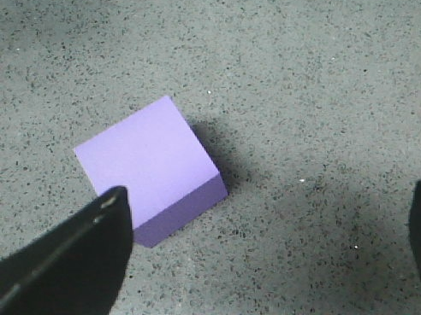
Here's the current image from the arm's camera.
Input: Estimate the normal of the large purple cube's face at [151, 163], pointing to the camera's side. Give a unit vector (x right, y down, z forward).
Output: [-0.11, -0.27, -0.96]
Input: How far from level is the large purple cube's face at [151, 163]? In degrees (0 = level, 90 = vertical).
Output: 1 degree
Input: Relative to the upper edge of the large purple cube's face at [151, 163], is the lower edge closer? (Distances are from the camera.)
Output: yes
